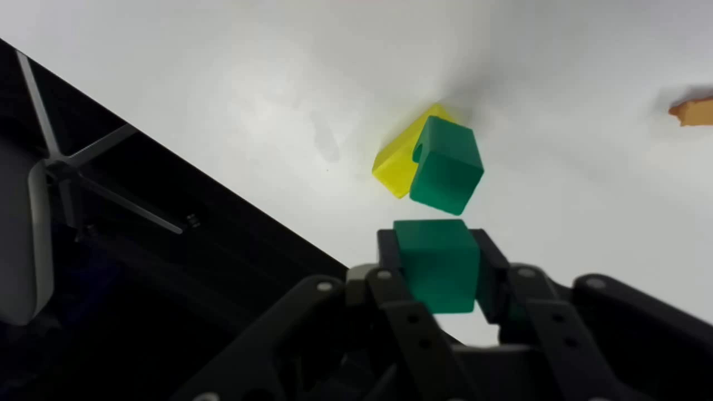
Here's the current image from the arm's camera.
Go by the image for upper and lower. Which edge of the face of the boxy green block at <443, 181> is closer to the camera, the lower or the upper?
The upper edge
